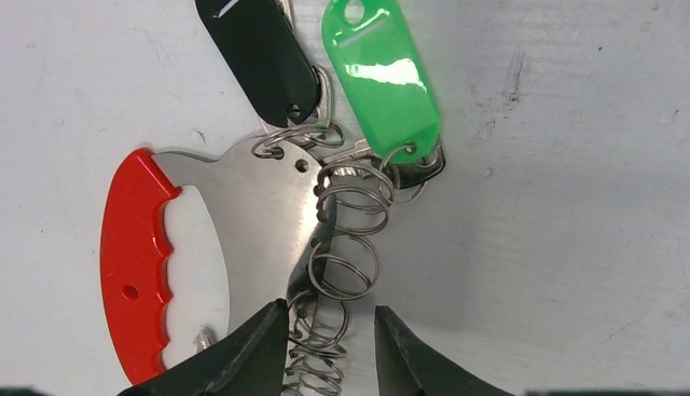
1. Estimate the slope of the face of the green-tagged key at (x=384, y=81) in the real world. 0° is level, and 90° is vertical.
4 deg.
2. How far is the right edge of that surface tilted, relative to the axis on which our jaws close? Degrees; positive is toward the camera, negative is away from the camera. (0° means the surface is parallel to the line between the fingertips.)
11
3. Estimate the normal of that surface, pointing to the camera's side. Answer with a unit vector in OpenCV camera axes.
x=-0.20, y=0.25, z=-0.95
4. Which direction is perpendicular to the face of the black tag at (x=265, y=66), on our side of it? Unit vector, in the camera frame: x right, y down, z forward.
x=-0.20, y=0.33, z=-0.92
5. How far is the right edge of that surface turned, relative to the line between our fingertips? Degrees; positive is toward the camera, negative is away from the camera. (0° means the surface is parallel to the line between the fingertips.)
11
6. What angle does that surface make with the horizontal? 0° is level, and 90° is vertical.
1 deg.
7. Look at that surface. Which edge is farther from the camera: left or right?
Left.
